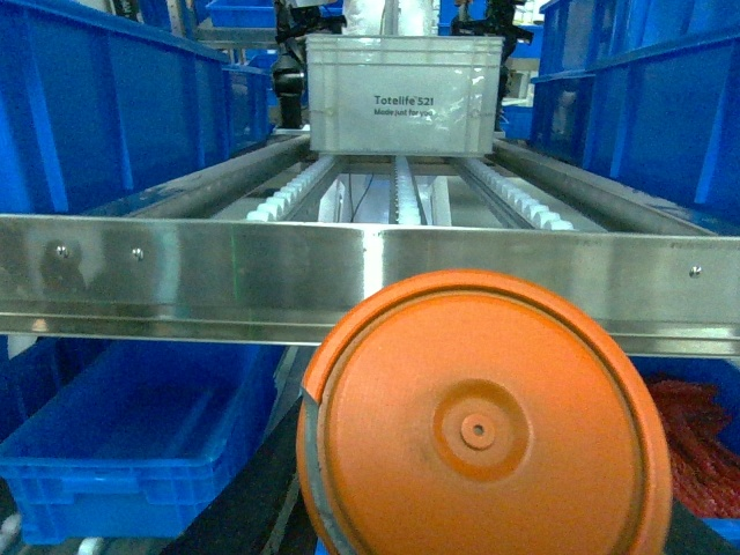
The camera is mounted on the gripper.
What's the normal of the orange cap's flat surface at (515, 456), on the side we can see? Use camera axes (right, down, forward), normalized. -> (-0.01, -0.16, -0.99)
